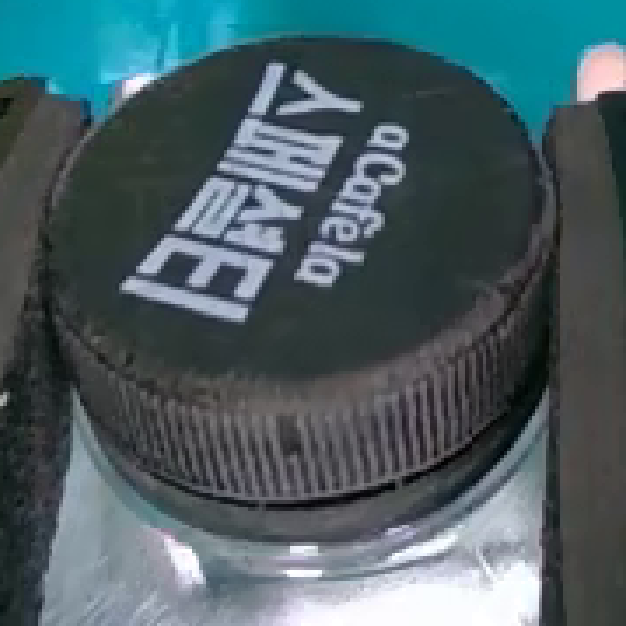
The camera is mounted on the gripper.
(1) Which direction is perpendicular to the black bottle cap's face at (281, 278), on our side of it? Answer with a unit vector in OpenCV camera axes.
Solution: [-0.08, -0.61, -0.79]
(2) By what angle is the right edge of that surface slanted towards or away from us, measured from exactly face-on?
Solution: towards us by 7°
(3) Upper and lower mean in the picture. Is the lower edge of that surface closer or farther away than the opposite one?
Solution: closer
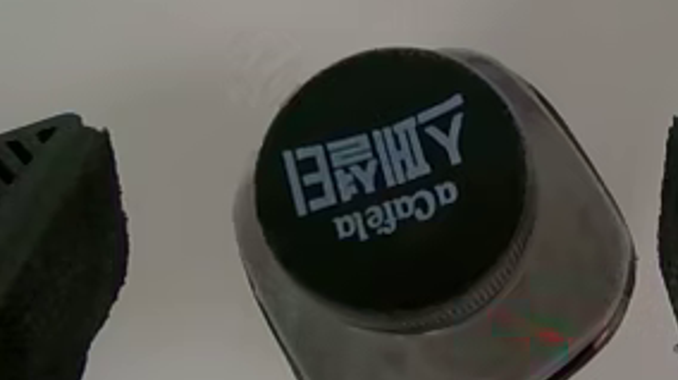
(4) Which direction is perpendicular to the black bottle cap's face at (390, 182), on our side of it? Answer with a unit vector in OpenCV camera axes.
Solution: [-0.20, -0.23, -0.95]
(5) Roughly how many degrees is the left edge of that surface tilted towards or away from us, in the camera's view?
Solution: away from us by 9°
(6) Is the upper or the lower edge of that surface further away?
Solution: the upper edge
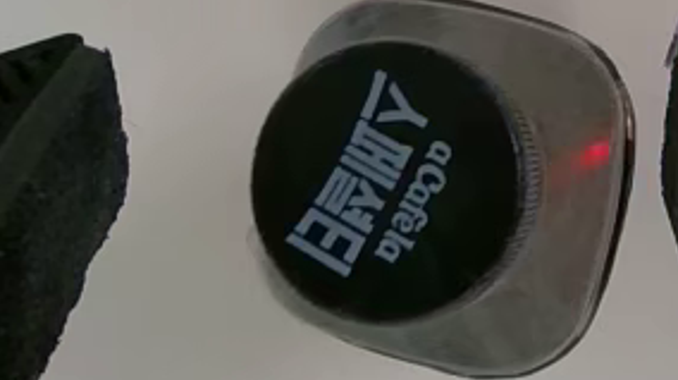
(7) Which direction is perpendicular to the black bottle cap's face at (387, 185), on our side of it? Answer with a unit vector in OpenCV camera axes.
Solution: [-0.26, 0.02, -0.96]
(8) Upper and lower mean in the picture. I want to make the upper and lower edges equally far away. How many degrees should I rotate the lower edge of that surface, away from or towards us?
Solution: turn it towards us by 1°
